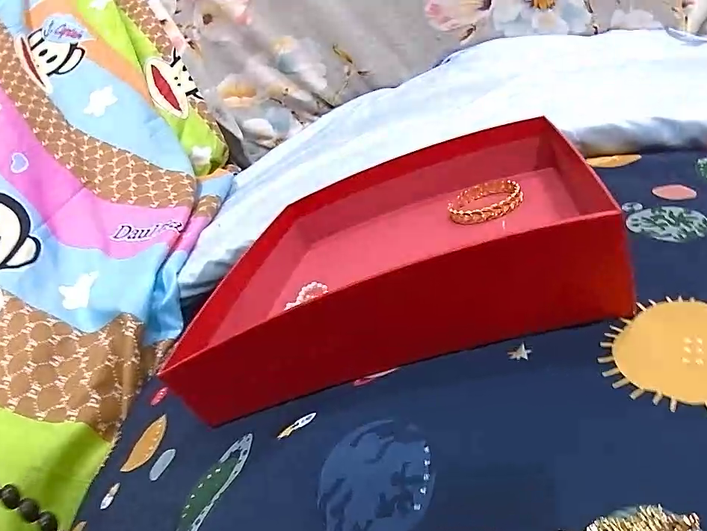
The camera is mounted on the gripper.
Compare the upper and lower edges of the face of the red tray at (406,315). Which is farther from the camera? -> lower
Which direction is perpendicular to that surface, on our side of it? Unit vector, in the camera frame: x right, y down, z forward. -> (-0.19, 0.48, -0.86)
